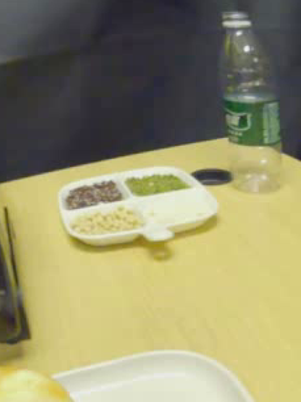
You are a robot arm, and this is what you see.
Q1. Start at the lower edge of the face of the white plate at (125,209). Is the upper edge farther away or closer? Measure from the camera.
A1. Farther away.

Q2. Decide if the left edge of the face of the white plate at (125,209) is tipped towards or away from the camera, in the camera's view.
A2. Away.

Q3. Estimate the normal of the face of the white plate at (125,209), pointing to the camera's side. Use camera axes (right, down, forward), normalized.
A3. [-0.09, -0.88, -0.47]

